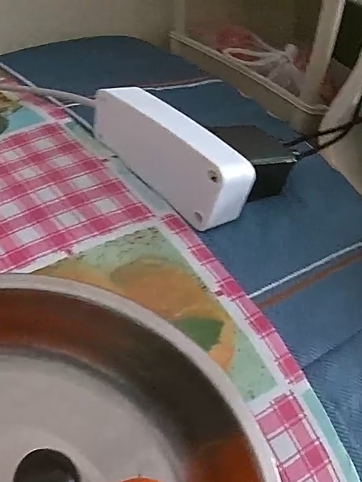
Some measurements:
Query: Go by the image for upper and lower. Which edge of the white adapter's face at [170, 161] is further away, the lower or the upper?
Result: the lower edge
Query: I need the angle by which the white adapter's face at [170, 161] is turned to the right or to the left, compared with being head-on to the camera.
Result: 48 degrees to the left
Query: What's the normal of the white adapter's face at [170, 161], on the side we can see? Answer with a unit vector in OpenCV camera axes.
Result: (-0.73, 0.27, -0.63)
